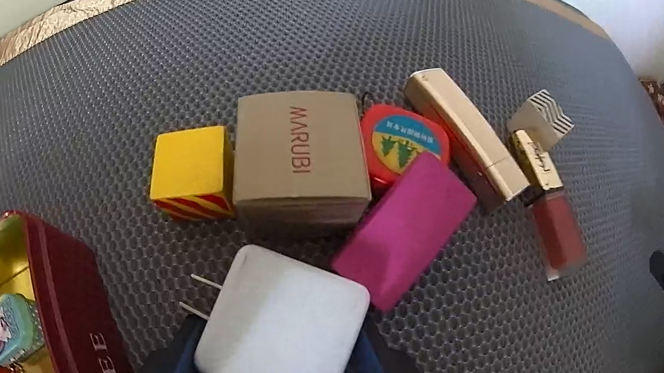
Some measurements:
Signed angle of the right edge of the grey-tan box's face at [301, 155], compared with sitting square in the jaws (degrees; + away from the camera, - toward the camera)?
-3
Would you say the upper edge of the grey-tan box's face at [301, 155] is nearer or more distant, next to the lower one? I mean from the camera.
More distant
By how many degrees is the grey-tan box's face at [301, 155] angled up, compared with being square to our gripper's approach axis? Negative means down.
28
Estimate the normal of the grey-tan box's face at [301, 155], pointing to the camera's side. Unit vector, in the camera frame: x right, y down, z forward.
x=0.13, y=-0.37, z=-0.92
